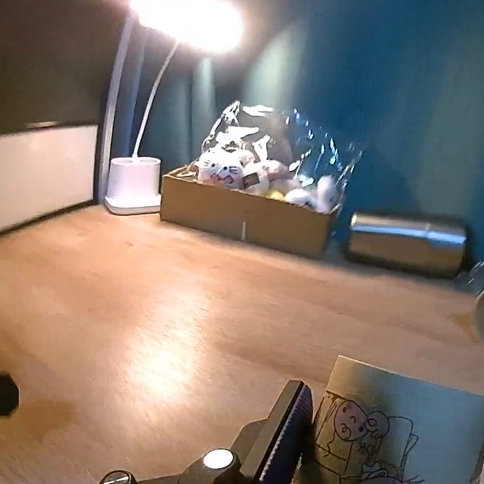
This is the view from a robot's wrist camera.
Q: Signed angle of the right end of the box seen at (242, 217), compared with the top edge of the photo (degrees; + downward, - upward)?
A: 15
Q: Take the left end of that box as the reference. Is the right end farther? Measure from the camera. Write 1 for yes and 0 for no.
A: 0
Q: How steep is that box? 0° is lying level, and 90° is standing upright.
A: 3°
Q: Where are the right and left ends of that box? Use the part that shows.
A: (329, 241) and (157, 195)
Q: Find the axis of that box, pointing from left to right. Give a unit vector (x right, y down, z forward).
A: [0.91, 0.26, -0.32]
